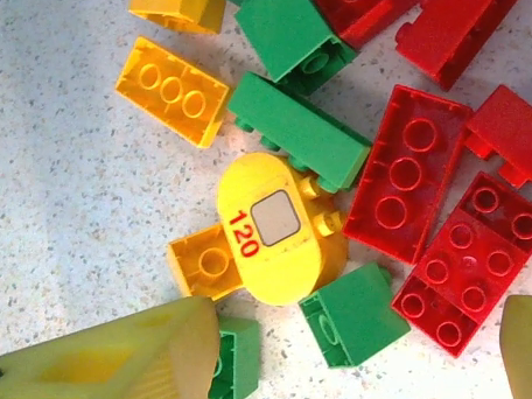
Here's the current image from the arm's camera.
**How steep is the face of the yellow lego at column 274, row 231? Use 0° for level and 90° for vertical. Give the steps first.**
Normal (right, down, forward): [-0.50, 0.02, -0.86]
Up: [-0.51, 0.02, -0.86]
Result: 1°

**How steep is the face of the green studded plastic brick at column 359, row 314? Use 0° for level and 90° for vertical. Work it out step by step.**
Normal (right, down, forward): [0.15, -0.33, -0.93]
Up: [-0.51, 0.02, -0.86]
Result: 45°

